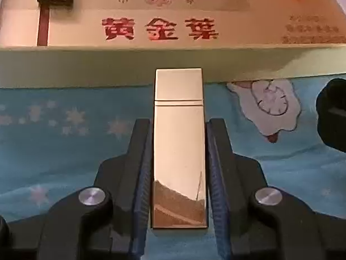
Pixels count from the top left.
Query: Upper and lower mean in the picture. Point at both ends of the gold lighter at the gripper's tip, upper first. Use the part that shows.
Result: (x=176, y=69) and (x=182, y=229)
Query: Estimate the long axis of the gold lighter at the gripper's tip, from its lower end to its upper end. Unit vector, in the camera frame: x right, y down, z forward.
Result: [-0.03, -0.95, 0.32]
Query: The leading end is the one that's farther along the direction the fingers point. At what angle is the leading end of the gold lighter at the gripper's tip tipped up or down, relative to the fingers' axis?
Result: 41 degrees up
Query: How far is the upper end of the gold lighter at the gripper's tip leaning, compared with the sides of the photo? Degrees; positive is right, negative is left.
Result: -2
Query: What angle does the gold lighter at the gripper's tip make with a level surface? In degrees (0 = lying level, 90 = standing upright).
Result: 10 degrees
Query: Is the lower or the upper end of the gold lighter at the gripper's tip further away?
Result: Upper
